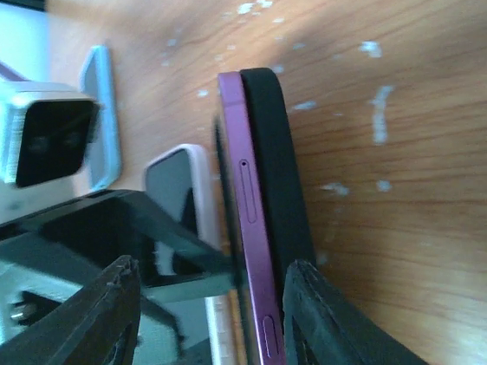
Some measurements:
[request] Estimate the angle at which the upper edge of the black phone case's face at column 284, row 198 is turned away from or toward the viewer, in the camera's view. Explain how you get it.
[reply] Normal (right, down, forward): (0.29, -0.19, -0.94)
Result: away by 9°
